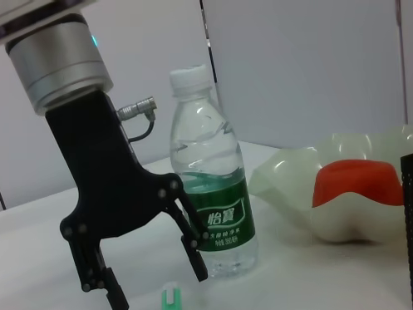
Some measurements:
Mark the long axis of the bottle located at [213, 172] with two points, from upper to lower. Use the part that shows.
[181, 68] and [244, 273]
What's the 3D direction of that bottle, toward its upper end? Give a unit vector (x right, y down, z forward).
[-0.30, -0.95, -0.09]
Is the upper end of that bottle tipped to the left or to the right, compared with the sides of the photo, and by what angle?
Left by 17 deg.
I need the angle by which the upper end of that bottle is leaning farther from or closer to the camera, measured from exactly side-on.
Closer by 8 deg.
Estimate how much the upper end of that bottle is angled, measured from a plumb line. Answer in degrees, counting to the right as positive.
-6
